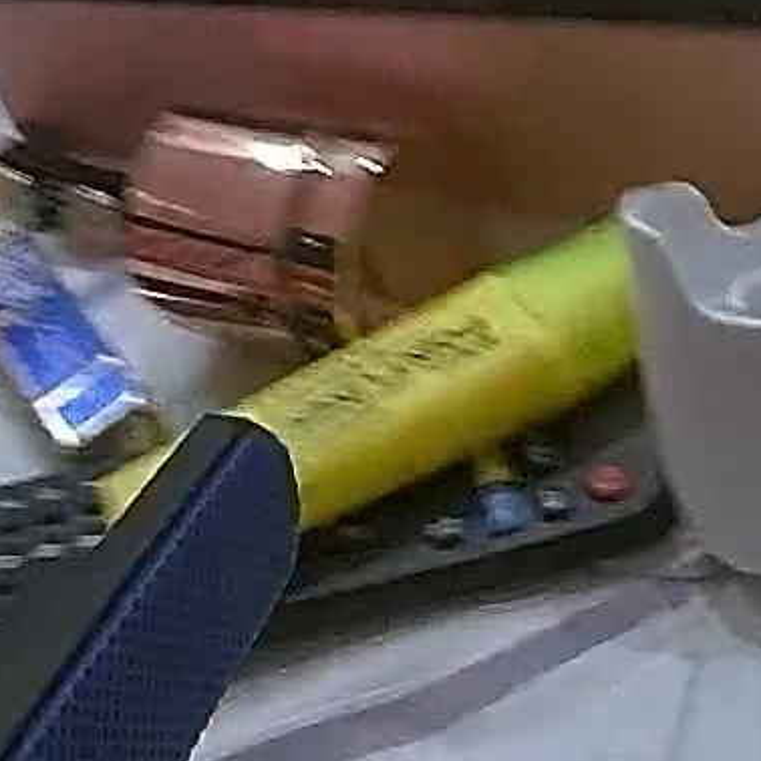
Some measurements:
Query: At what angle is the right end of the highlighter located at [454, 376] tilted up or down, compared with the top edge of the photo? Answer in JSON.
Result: {"direction": "up", "degrees": 27}
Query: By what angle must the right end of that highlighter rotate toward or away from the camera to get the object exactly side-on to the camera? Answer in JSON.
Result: {"turn": "toward", "degrees": 4}
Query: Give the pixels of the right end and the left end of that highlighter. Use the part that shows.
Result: [644, 276] and [264, 474]
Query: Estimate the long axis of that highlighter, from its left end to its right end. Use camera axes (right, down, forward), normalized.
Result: x=0.89, y=-0.46, z=0.02
